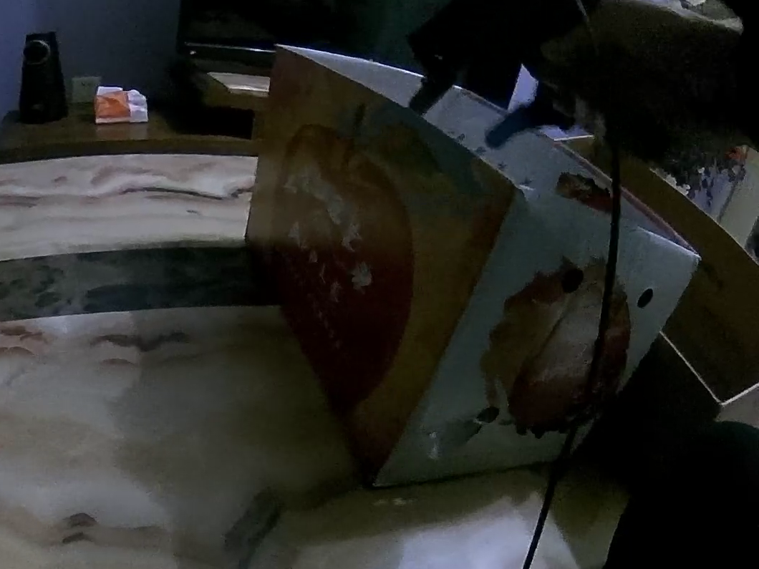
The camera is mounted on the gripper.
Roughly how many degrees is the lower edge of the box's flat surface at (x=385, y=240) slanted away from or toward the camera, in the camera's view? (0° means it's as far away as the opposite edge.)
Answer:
3 deg toward
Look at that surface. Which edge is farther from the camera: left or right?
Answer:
left
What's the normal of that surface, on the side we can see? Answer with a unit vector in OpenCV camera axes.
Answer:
(-0.83, 0.00, -0.56)
